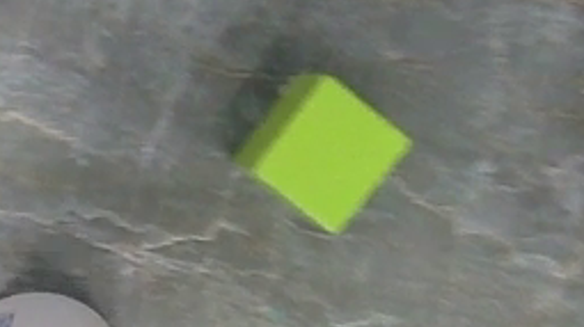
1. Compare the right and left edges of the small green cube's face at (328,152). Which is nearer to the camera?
Left
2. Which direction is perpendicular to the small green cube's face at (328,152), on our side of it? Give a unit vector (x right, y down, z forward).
[0.21, 0.06, -0.98]
